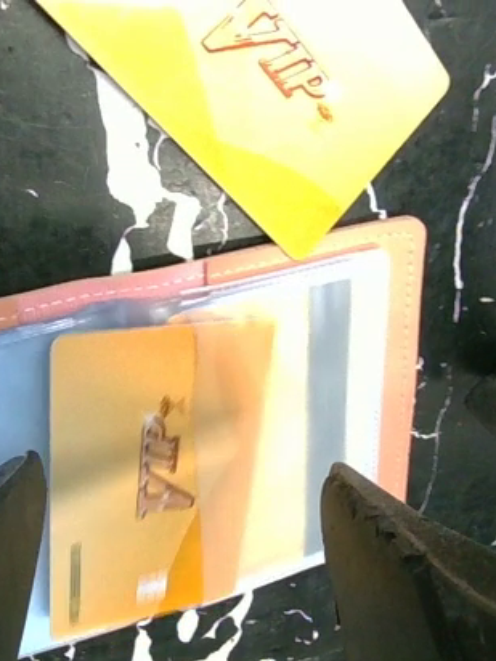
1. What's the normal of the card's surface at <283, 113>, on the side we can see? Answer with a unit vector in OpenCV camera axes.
(0.40, 0.36, -0.84)
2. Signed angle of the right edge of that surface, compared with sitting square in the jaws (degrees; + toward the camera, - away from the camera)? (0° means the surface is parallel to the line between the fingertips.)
-19
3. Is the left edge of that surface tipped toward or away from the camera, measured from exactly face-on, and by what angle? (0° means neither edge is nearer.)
26° toward
